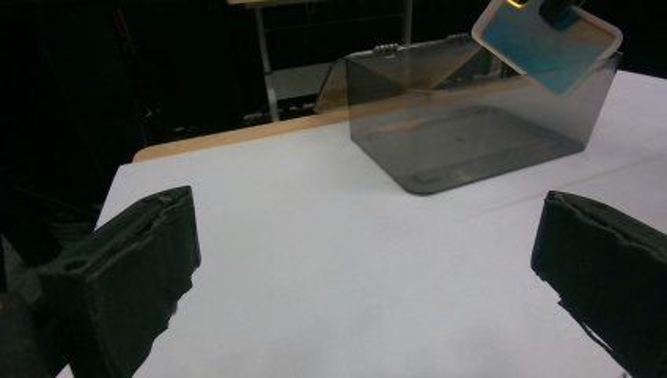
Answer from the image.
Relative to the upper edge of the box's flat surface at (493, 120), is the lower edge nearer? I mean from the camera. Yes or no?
no

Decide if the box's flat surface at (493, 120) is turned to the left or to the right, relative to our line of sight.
to the right

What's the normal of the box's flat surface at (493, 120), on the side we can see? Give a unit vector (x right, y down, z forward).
(0.34, 0.51, -0.79)

